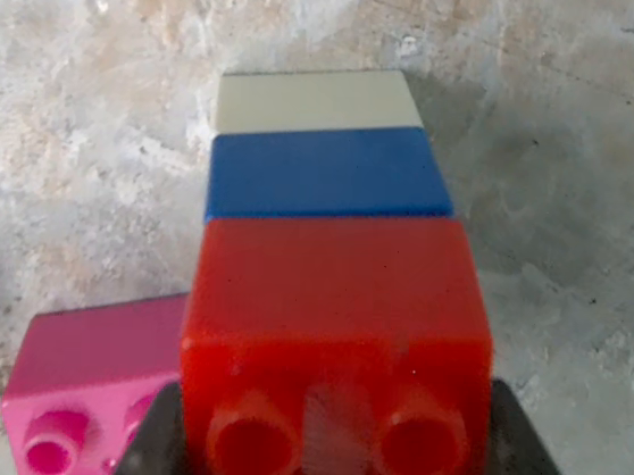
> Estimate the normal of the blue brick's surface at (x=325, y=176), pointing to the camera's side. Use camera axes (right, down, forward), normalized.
x=0.02, y=-0.80, z=-0.59
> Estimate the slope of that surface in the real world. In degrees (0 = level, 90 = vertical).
89°
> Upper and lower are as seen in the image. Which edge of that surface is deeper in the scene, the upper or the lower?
The upper edge
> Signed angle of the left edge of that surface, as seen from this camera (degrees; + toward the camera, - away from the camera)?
3
